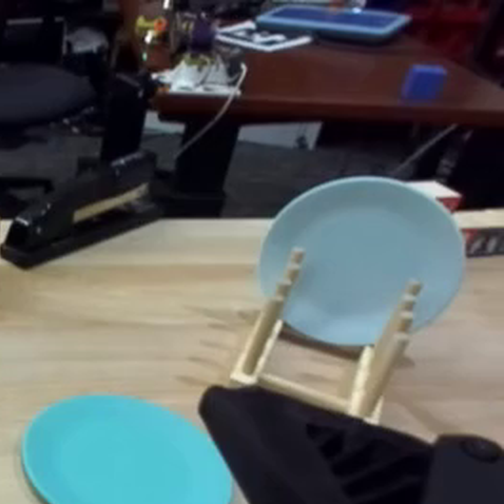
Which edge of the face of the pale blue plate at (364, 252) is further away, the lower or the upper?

the lower edge

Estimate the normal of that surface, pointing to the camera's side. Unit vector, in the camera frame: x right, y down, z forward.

x=-0.19, y=0.33, z=-0.92

